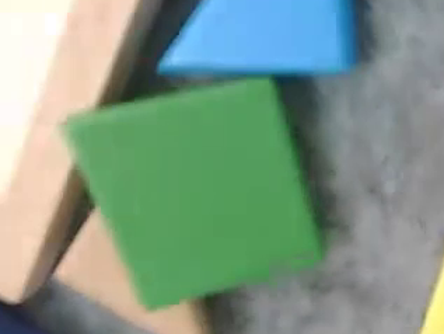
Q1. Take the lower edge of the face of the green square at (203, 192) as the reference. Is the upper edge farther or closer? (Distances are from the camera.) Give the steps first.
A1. Normal (right, down, forward): x=-0.11, y=0.14, z=-0.98
Result: Closer.

